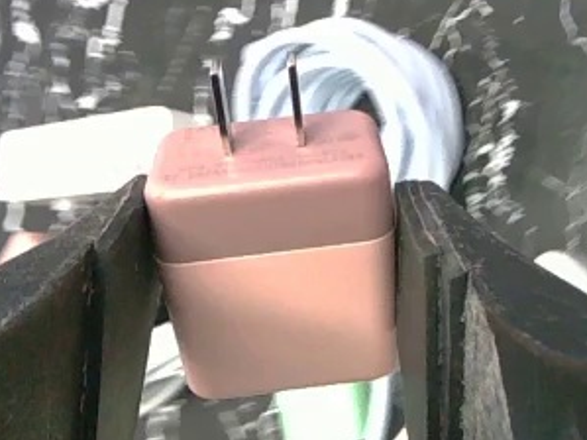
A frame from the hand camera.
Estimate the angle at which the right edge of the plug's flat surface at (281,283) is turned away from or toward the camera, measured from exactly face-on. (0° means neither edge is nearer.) 2 degrees toward the camera
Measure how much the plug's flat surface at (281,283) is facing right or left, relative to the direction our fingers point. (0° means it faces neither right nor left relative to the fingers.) 1 degree left
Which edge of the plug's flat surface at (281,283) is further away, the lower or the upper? the lower edge
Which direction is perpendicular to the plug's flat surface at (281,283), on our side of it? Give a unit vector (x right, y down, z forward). (-0.02, 0.54, -0.84)
